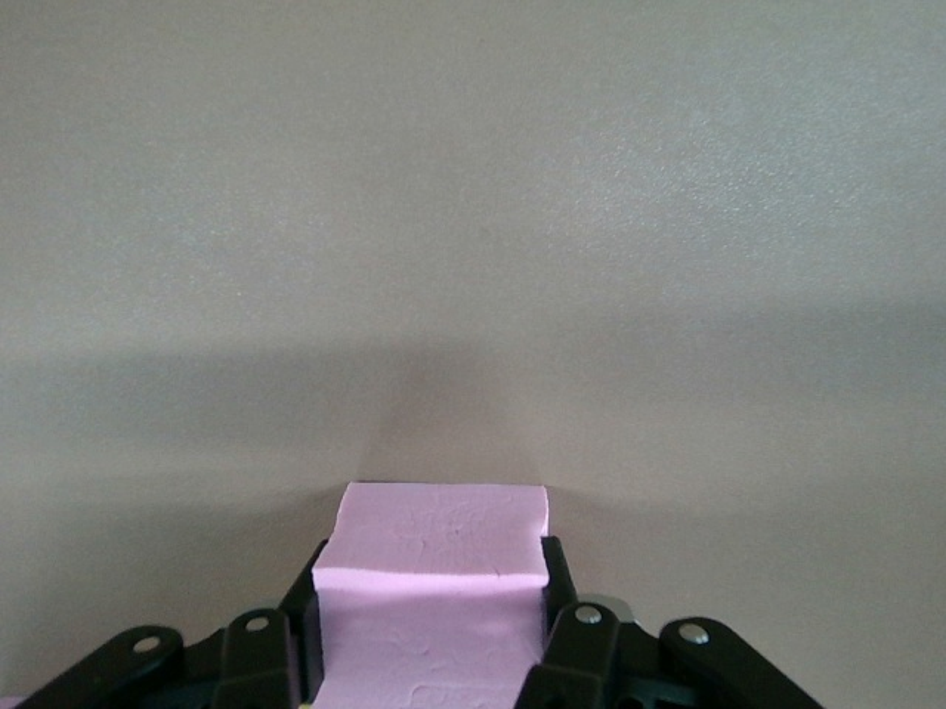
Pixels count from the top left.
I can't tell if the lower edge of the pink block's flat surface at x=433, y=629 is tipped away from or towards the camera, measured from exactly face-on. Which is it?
Away.
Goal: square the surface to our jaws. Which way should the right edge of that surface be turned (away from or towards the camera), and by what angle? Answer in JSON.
{"turn": "away", "degrees": 2}
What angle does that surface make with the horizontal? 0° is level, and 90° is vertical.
2 deg.
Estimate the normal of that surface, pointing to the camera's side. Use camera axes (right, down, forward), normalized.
x=-0.03, y=0.09, z=-1.00
